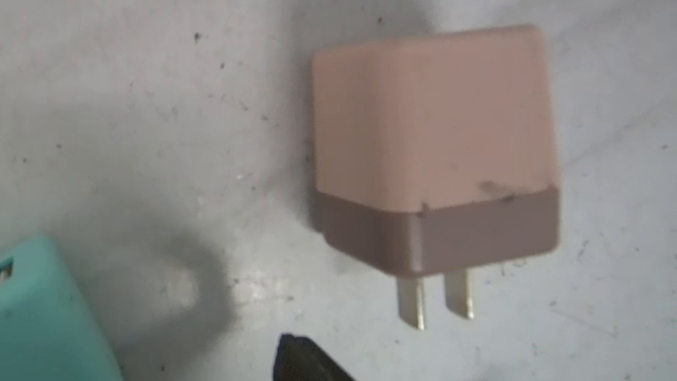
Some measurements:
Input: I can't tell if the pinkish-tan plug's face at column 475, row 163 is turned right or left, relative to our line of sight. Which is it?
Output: Right.
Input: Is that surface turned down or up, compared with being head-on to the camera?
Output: Down.
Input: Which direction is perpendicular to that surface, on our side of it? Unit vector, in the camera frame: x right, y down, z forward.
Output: (0.58, 0.17, -0.80)
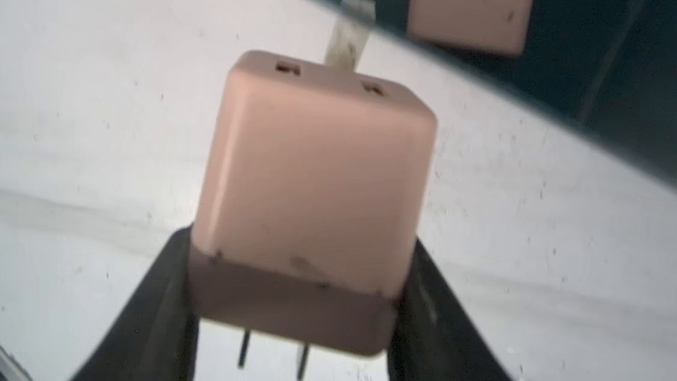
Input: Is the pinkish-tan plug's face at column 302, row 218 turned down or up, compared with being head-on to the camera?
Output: Down.
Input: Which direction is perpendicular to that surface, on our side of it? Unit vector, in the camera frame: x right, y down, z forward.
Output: (0.07, 0.27, -0.96)
